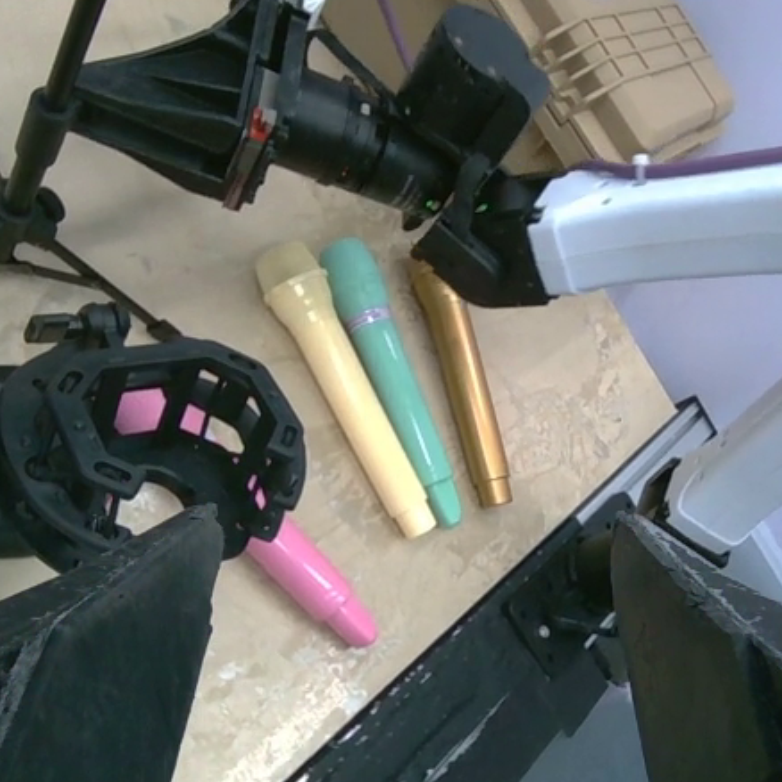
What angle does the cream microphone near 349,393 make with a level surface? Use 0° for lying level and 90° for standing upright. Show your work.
Ends: lower 423,534; upper 274,249
Axis, upper to lower (right, down, forward): (0.46, 0.89, -0.01)
Up: (0.54, -0.37, -0.76)
Result: 5°
